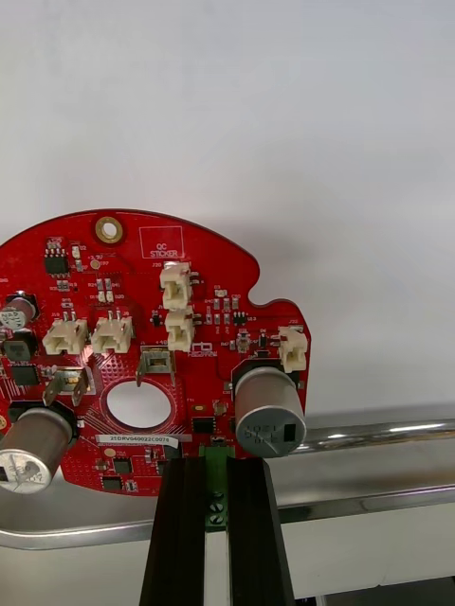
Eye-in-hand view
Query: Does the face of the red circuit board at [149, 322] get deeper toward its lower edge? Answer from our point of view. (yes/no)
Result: yes
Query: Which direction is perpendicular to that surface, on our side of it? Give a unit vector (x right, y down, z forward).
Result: (0.02, 0.42, -0.91)
